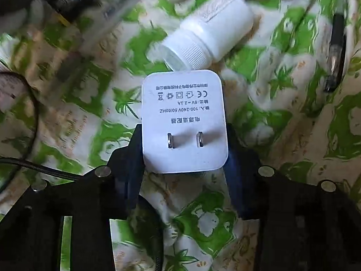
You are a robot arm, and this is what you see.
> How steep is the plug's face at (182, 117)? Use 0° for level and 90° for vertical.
9 degrees
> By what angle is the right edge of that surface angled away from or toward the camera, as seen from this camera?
2 degrees toward the camera
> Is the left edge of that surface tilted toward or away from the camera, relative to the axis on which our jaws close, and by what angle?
2 degrees away from the camera
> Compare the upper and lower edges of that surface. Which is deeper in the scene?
The upper edge
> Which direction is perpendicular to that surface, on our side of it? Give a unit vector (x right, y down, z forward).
[-0.04, -0.17, -0.99]
